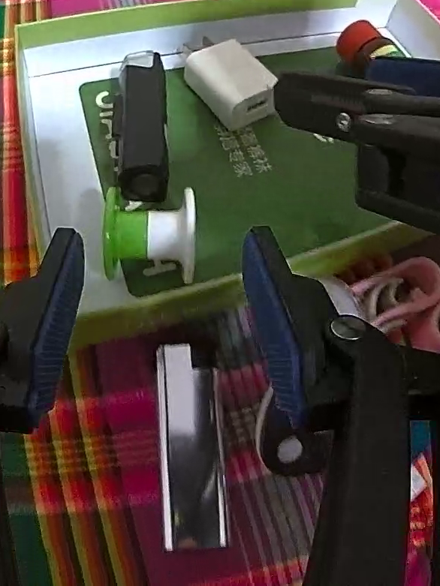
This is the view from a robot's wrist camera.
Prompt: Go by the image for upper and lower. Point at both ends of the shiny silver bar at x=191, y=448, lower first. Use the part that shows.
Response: x=197, y=551 and x=183, y=342

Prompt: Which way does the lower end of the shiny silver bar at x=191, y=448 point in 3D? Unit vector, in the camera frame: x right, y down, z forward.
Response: (0.11, 0.94, -0.32)

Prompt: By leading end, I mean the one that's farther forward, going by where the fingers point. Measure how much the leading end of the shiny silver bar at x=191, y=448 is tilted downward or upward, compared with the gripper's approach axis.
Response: Up by 34 degrees.

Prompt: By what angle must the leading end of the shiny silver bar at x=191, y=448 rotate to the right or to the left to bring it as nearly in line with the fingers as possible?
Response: Turn it right by 3 degrees.

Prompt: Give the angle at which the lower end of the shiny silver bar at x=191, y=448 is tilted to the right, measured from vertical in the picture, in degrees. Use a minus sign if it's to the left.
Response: 4

